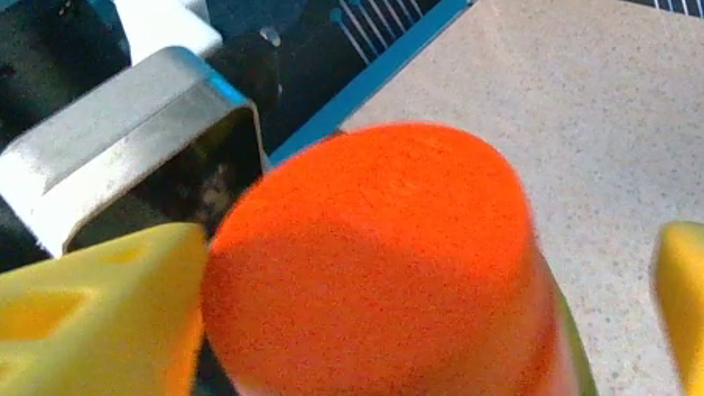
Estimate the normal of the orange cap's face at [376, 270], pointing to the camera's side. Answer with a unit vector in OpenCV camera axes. [-0.23, -0.63, -0.74]
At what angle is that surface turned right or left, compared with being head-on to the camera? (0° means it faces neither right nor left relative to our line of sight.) 14 deg left
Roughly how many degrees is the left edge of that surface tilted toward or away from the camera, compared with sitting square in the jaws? 8 deg away
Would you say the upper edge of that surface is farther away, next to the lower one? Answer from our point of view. yep
